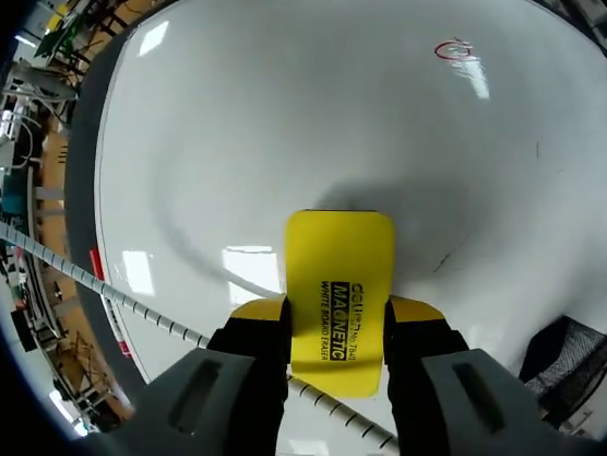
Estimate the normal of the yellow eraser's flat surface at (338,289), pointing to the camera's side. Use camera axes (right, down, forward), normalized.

x=-0.15, y=0.05, z=-0.99

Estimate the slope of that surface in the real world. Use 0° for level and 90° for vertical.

3 deg

